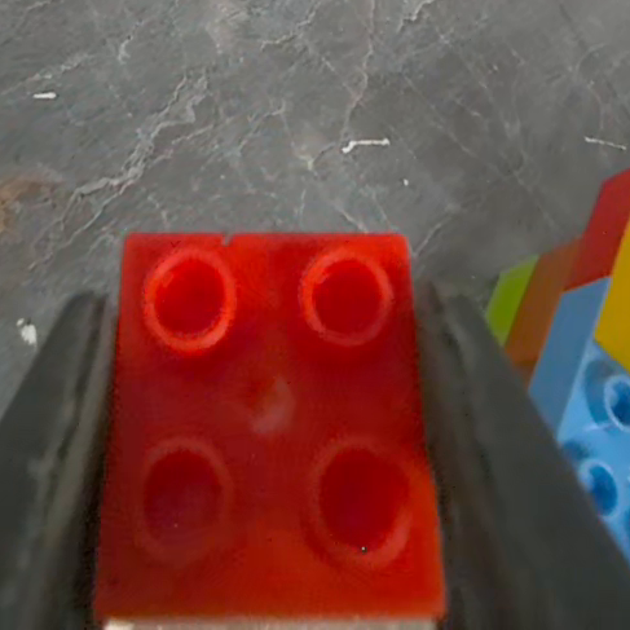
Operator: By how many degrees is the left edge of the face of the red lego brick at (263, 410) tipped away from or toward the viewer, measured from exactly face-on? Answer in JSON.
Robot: {"direction": "toward", "degrees": 1}
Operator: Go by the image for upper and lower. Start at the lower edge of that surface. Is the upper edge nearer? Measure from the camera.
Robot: no
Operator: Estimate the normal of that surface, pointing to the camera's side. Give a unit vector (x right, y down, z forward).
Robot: x=0.07, y=-0.27, z=-0.96
